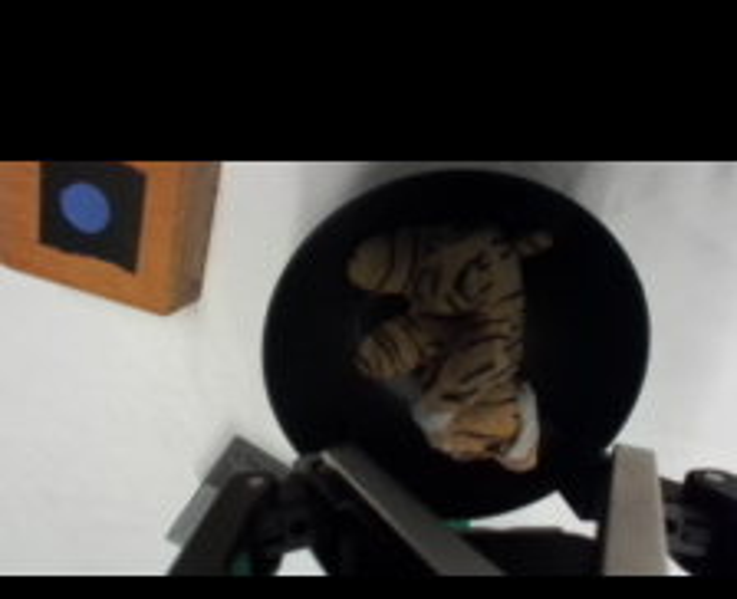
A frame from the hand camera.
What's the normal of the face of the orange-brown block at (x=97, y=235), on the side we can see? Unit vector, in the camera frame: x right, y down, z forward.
x=-0.06, y=0.22, z=-0.97
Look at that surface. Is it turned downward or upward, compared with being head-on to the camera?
Downward.
